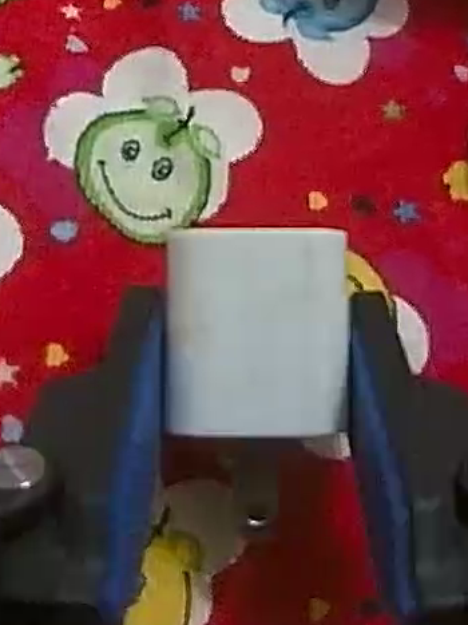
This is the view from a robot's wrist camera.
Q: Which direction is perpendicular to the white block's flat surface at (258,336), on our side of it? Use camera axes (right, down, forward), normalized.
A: x=0.01, y=-0.04, z=-1.00
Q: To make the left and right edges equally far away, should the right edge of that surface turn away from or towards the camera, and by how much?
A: Turn it towards the camera by 2°
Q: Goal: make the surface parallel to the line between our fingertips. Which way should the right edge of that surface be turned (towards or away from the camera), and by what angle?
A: 0°
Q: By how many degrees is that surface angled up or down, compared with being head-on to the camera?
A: Up by 1°
